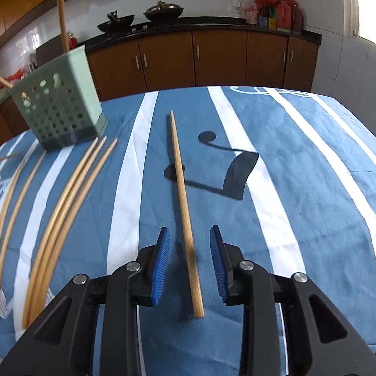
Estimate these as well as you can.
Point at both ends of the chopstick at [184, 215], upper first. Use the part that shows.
[171, 110] and [200, 317]

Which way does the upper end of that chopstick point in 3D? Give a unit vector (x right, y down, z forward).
x=-0.13, y=-0.77, z=0.62

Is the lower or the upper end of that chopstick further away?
Upper.

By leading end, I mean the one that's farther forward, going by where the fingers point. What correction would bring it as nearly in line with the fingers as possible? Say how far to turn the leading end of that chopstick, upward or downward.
Turn it down by 36°.

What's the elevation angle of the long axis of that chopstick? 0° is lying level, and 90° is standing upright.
0°.

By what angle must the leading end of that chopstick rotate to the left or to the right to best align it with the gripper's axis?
Turn it right by 10°.

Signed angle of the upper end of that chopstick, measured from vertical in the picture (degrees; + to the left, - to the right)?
8

